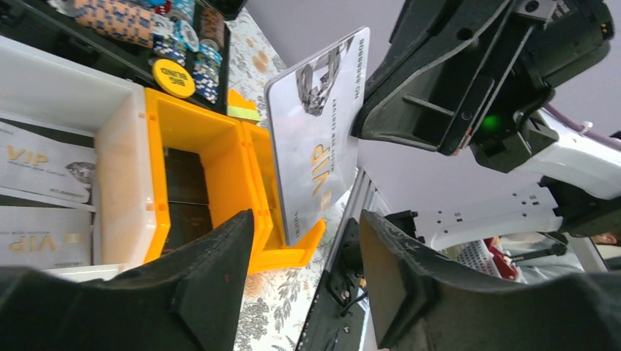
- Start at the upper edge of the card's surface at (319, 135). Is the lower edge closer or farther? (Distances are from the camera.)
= Farther
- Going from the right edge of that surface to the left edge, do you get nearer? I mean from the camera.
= Yes
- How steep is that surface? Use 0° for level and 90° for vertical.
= 50°
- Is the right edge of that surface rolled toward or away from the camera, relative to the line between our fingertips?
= Away from the camera
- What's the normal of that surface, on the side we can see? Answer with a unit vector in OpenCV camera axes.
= [0.77, 0.44, -0.46]
